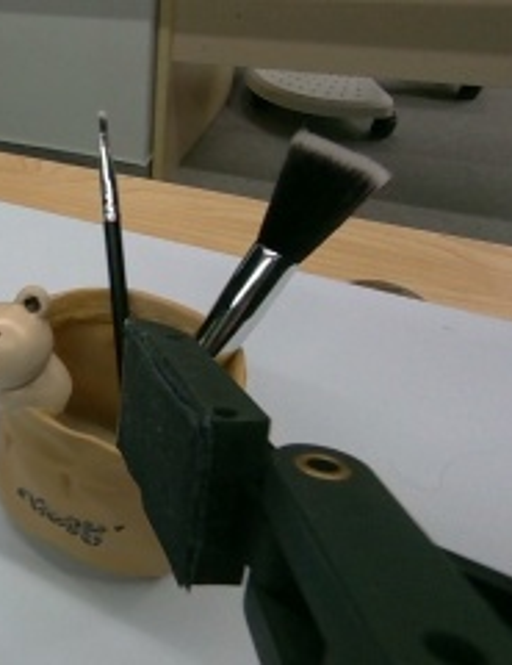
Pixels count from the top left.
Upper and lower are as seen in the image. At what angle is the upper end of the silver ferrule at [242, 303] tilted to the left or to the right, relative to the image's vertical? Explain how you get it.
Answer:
Ends: upper [276, 252]; lower [209, 352]
Result: right by 34°
